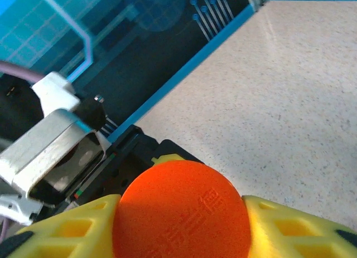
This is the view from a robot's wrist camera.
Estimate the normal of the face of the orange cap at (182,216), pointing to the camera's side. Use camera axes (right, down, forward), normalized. (-0.02, -0.51, -0.86)
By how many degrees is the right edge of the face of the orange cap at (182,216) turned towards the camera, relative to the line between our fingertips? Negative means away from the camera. 0
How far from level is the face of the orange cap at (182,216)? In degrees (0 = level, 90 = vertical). 34 degrees
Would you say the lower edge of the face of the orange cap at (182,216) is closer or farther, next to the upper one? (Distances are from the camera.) closer
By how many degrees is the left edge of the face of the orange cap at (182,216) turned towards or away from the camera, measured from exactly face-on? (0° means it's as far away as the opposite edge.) 0 degrees
